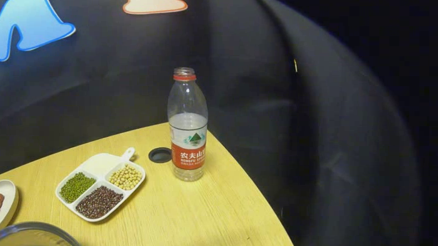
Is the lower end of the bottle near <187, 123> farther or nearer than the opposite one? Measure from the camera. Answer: farther
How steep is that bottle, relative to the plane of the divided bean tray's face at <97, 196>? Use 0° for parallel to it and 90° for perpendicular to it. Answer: 74°
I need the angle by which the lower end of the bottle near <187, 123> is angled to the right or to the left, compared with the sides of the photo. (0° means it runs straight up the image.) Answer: right by 3°
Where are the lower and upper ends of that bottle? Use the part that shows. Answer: <188, 180> and <181, 67>
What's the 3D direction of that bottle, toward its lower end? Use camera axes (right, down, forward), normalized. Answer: x=-0.05, y=0.97, z=0.22
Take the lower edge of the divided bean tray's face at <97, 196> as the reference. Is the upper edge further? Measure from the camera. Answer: yes
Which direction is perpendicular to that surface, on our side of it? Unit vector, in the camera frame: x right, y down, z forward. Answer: x=0.04, y=-0.88, z=-0.48
